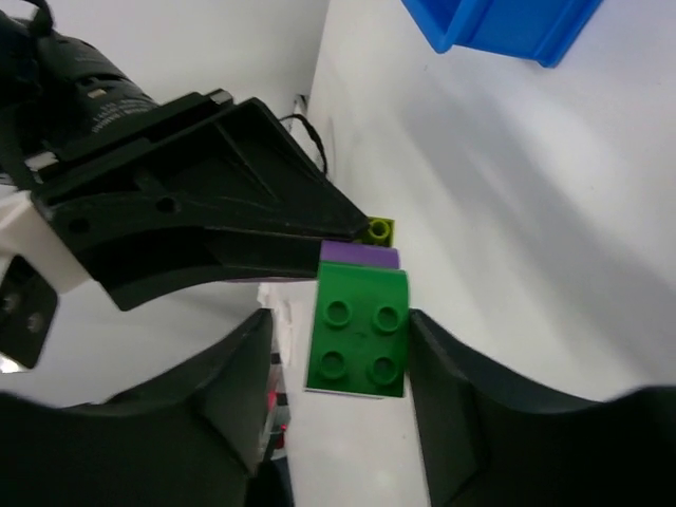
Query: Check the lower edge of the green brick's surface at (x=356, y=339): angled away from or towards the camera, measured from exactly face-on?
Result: towards the camera
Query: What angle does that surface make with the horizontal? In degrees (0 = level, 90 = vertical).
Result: 70 degrees
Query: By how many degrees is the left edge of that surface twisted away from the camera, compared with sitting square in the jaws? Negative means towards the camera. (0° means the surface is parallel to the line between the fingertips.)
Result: 0
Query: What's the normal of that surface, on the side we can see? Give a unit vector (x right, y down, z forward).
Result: [-0.02, -0.35, -0.94]
